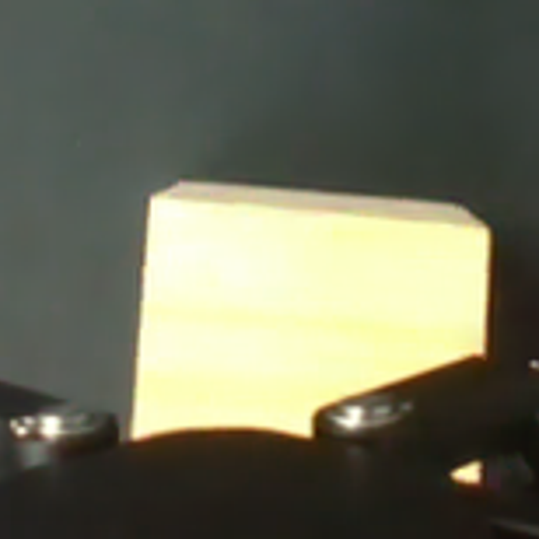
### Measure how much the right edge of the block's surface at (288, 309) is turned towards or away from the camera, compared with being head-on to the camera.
towards the camera by 2°

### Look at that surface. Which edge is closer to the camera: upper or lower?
the upper edge

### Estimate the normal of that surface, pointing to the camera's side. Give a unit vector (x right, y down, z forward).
x=-0.05, y=0.13, z=-0.99

